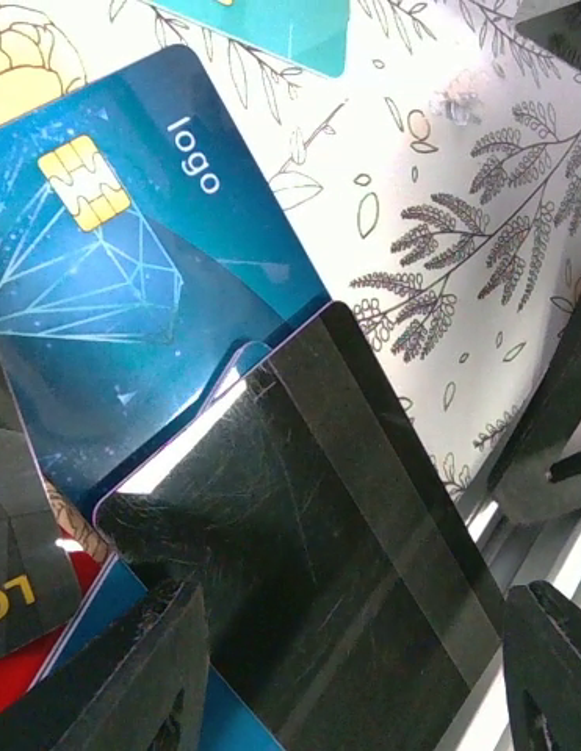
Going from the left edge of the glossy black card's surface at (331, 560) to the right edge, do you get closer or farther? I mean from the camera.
Farther
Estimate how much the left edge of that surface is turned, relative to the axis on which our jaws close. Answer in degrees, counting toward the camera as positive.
40
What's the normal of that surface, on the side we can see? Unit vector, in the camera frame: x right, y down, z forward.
(0.57, 0.01, -0.82)
